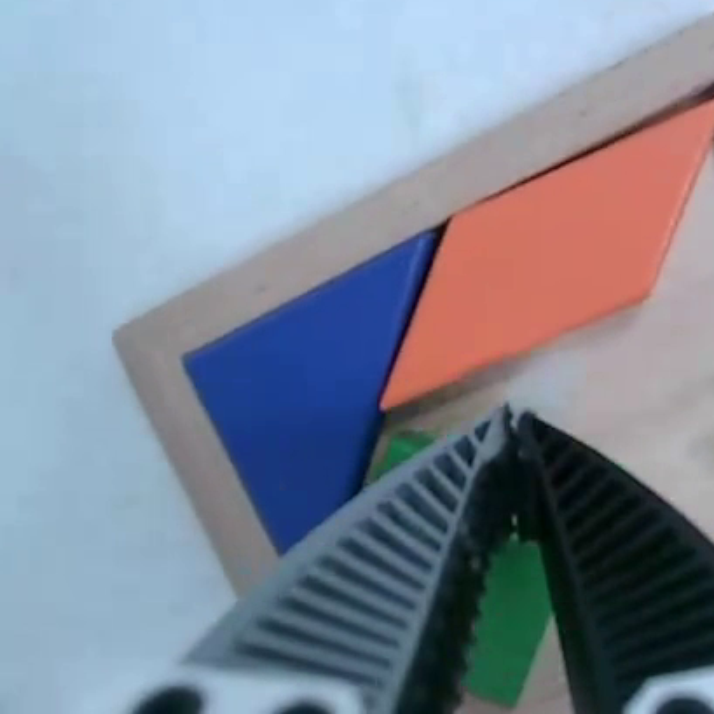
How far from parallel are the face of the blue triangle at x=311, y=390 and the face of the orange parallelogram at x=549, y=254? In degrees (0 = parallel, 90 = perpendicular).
5 deg.
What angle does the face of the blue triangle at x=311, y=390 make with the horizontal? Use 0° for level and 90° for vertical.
3 deg.
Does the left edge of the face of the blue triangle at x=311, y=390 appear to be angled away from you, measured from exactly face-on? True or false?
True.
